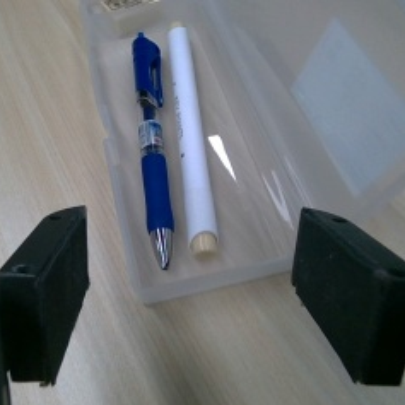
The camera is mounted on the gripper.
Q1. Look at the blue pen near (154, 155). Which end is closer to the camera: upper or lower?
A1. The lower end.

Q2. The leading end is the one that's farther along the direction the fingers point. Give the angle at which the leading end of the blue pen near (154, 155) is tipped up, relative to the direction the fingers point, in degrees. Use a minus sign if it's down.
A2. 43

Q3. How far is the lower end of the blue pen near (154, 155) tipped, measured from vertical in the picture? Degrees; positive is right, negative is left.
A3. 4

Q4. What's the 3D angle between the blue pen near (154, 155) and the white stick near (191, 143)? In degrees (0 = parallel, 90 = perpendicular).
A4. 1°.

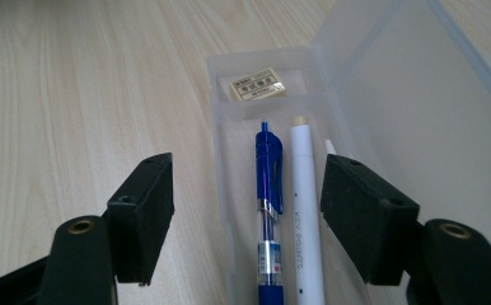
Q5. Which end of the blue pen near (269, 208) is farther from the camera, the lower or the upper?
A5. The upper end.

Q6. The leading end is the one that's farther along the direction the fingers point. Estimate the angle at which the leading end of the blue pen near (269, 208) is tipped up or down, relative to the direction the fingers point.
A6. 44° up.

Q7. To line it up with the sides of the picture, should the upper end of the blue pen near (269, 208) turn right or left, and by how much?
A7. 0°.

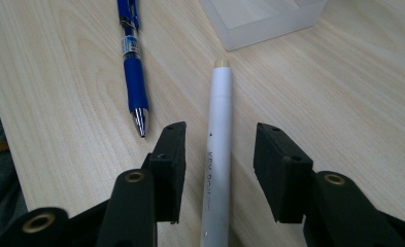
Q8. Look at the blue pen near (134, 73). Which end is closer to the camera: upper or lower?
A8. The lower end.

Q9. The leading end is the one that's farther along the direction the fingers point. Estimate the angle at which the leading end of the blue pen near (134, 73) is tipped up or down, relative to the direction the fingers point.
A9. 46° up.

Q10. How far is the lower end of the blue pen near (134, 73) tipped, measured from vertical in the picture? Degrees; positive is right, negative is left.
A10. 6

